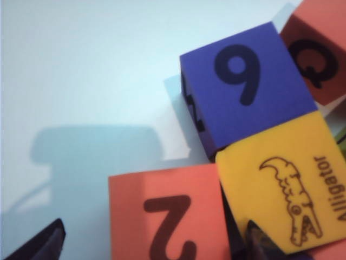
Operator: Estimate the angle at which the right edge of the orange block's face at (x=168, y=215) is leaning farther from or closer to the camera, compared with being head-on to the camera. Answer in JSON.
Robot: {"direction": "closer", "degrees": 4}
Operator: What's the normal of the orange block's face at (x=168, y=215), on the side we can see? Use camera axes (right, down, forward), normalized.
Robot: [-0.06, -0.21, -0.98]
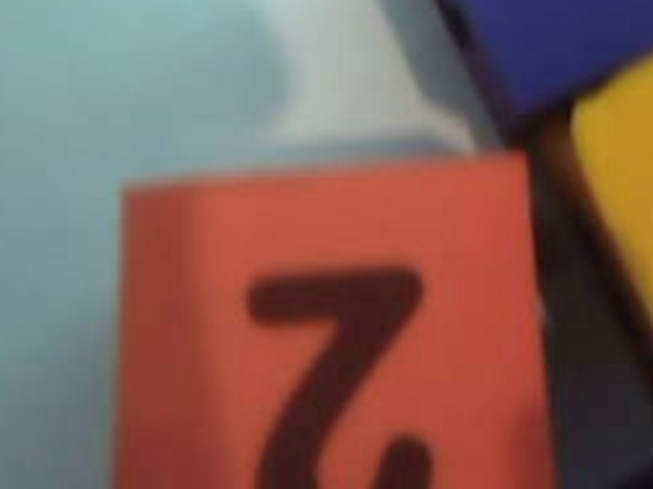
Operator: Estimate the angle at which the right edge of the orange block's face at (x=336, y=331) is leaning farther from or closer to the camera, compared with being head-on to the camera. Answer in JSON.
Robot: {"direction": "closer", "degrees": 5}
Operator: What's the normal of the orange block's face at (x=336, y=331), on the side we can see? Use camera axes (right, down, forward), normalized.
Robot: [-0.10, -0.03, -0.99]
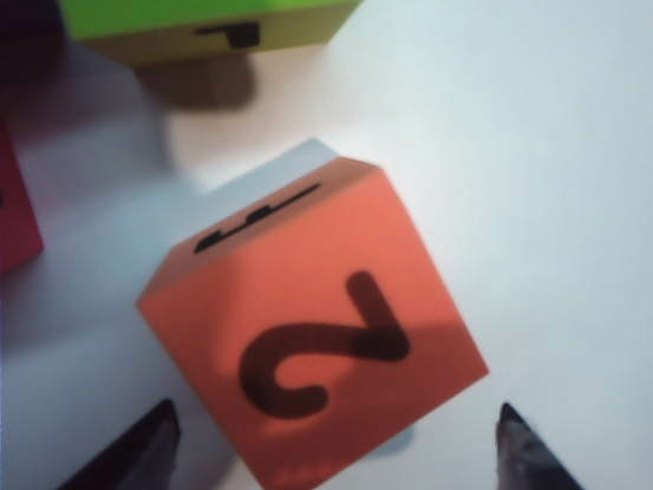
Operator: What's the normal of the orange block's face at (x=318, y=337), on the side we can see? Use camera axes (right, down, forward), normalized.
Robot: [0.11, 0.23, -0.97]
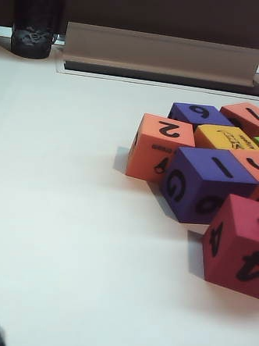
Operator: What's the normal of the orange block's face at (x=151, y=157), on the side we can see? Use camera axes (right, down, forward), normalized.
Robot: [-0.07, 0.53, -0.85]
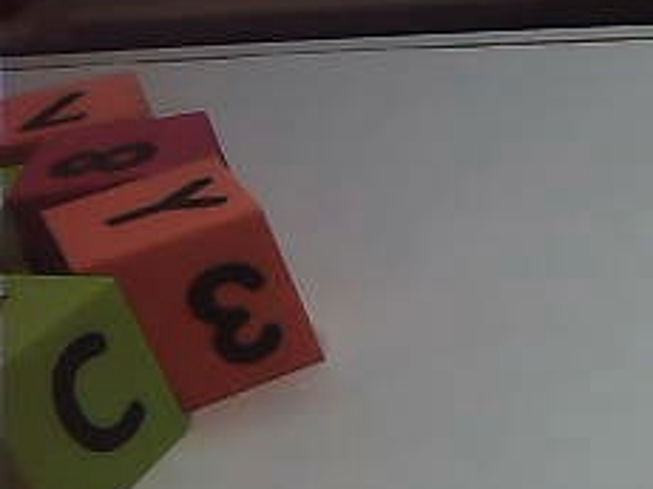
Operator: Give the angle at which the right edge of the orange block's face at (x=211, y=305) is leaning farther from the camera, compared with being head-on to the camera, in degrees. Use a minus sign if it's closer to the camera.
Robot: 13
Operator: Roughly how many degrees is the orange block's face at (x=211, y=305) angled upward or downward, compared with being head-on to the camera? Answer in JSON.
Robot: {"direction": "down", "degrees": 22}
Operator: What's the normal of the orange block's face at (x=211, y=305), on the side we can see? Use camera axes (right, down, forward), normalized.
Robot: [0.27, 0.32, -0.91]
